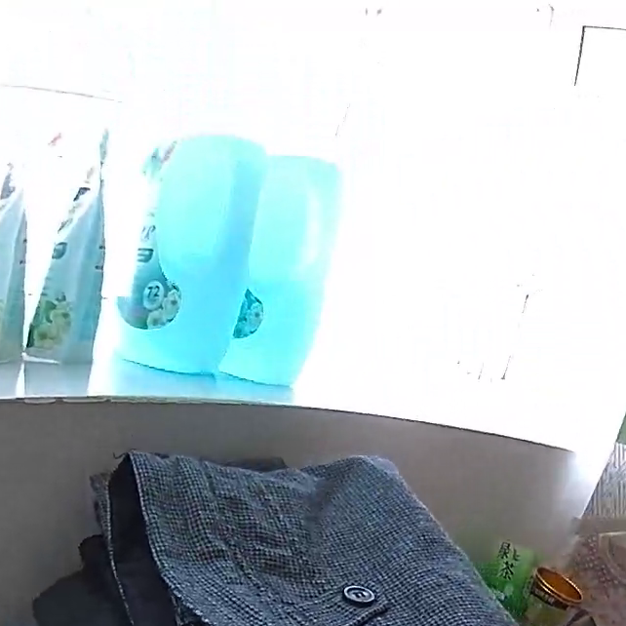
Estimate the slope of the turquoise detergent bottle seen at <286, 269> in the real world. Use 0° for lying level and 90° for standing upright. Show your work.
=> Ends: lower <265, 383>; upper <307, 156>
Axis, upper to lower (right, down, forward): x=-0.19, y=0.98, z=0.06
Up: x=0.22, y=-0.97, z=0.01
Result: 86 degrees
